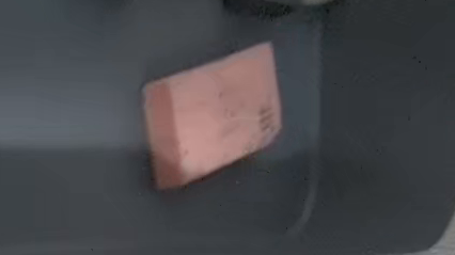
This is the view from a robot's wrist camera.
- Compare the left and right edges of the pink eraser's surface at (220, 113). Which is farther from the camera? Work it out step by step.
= Normal (right, down, forward): (0.79, -0.16, -0.59)
Result: right
